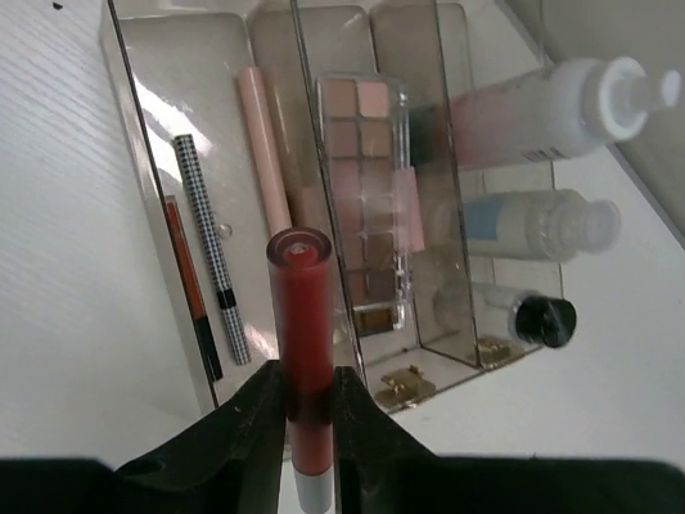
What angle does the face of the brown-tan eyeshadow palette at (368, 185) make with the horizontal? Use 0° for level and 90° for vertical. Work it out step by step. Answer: Normal (right, down, forward): x=0.46, y=0.09, z=-0.88
Up: x=0.47, y=0.05, z=-0.88
Result: 2 degrees
